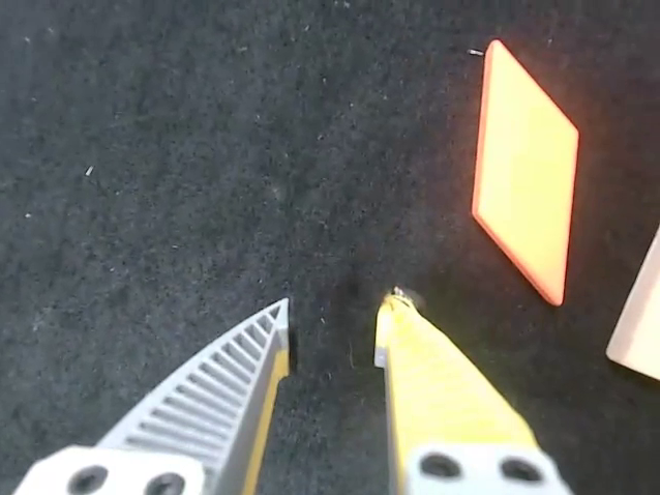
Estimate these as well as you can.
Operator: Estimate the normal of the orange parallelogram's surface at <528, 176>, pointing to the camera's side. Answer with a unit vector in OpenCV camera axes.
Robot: x=0.05, y=0.02, z=-1.00
